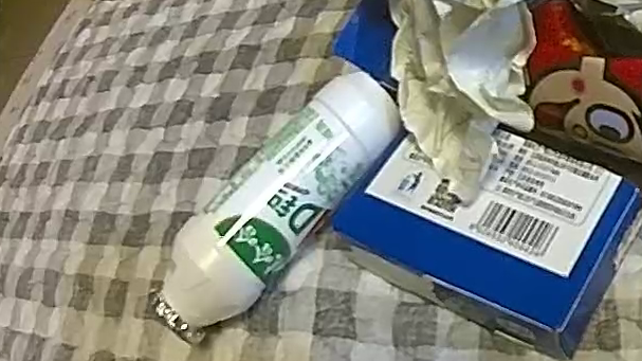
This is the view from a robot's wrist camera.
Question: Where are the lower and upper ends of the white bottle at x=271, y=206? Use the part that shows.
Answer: x=167, y=330 and x=387, y=91

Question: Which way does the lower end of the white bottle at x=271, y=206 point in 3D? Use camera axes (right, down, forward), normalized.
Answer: (-0.72, 0.69, -0.08)

